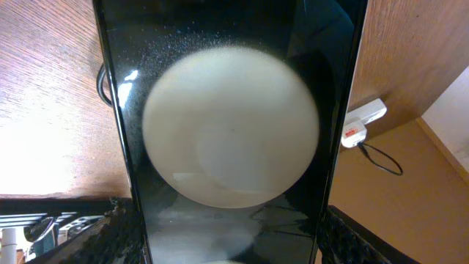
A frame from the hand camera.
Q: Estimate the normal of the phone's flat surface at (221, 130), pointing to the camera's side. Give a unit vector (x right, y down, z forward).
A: (0.04, 0.35, -0.93)
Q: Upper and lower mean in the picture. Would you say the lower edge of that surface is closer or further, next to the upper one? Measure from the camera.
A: Further.
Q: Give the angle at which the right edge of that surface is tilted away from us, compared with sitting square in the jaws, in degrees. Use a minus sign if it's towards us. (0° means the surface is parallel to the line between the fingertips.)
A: 2
